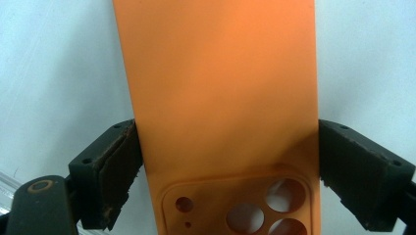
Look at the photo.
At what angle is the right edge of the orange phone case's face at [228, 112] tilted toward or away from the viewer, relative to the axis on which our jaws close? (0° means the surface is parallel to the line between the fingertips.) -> 1° toward
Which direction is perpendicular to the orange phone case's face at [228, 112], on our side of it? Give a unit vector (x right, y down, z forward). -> (-0.02, 0.16, -0.99)
